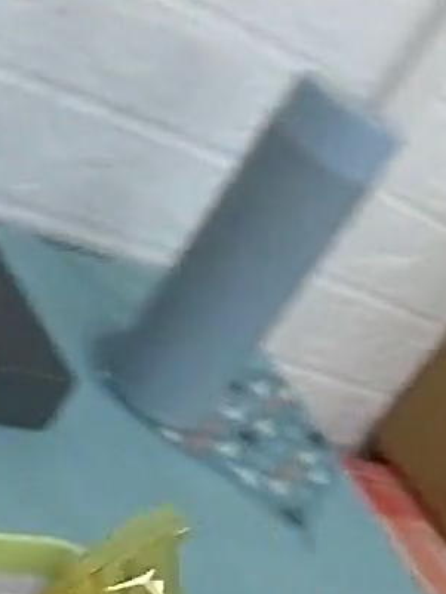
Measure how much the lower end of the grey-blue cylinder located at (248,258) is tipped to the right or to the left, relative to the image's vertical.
32° left
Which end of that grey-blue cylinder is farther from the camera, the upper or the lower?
Lower
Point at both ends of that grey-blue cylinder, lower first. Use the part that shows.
(147,417) and (349,98)
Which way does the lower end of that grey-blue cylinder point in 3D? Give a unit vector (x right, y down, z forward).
x=-0.51, y=0.79, z=0.34
